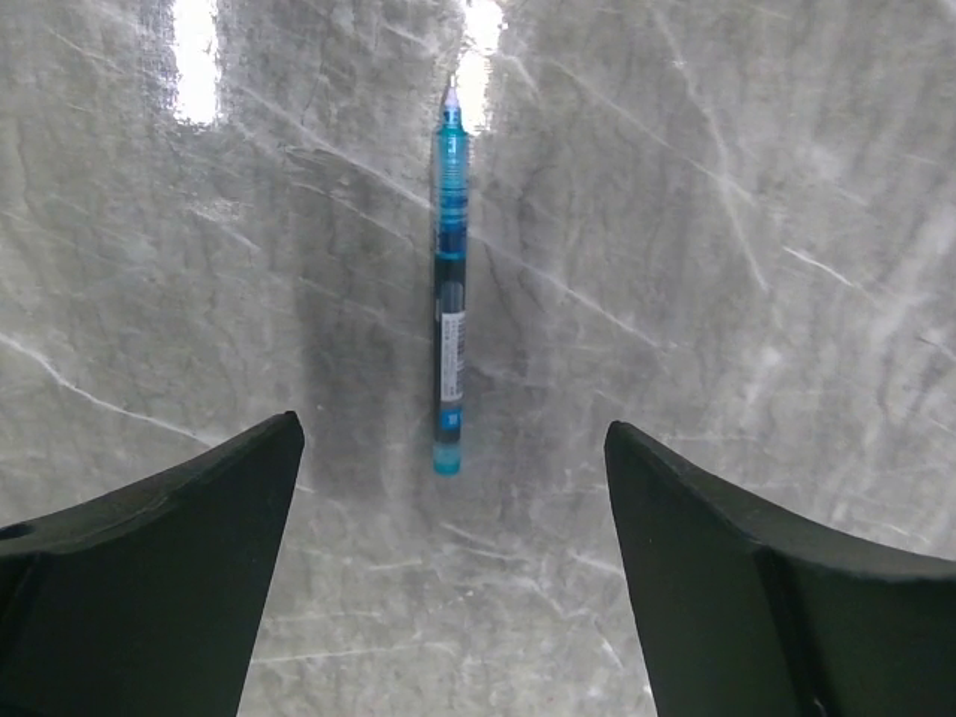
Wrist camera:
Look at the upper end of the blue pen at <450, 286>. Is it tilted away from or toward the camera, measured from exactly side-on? Toward
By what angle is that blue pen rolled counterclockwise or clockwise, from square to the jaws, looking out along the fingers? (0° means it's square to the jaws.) 2 deg clockwise
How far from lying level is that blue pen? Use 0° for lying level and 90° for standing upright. 0 deg
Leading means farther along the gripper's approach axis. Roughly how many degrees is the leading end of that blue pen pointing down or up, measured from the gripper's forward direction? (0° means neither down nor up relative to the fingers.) 65 deg up
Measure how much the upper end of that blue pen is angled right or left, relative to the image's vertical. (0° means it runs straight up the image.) 1 deg right
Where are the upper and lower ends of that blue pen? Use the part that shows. <454, 84> and <446, 474>
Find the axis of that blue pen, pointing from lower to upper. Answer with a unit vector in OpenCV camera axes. x=0.04, y=-0.91, z=-0.42
